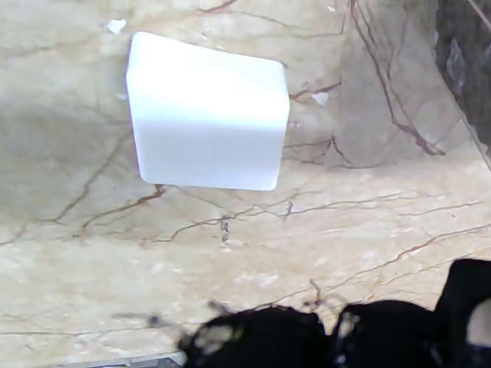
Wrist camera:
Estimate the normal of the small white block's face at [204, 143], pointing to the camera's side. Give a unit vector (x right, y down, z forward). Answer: (0.06, 0.70, -0.71)
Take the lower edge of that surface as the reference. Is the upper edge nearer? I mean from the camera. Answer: Yes.
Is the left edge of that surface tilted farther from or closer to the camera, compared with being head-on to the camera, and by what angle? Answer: 0 degrees.
